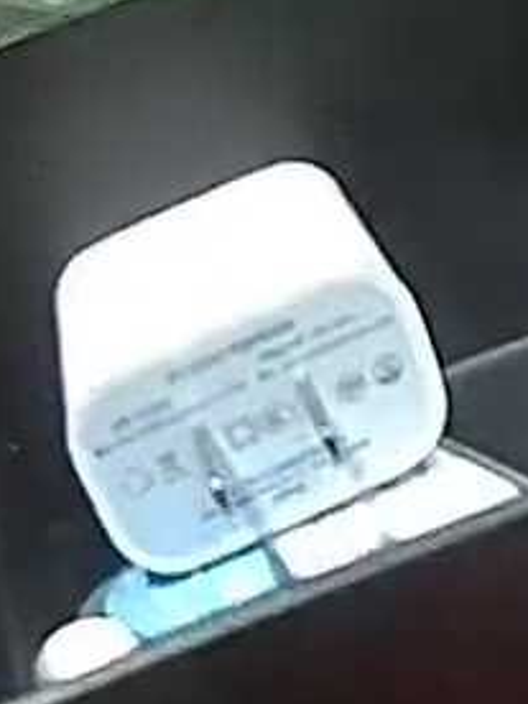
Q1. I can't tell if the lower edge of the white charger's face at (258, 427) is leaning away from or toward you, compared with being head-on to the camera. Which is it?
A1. Away from me.

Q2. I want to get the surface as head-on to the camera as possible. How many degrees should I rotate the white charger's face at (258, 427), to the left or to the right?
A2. Turn it to the left by 9°.

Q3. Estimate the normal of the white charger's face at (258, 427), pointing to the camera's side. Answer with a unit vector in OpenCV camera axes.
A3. (0.14, 0.35, -0.93)

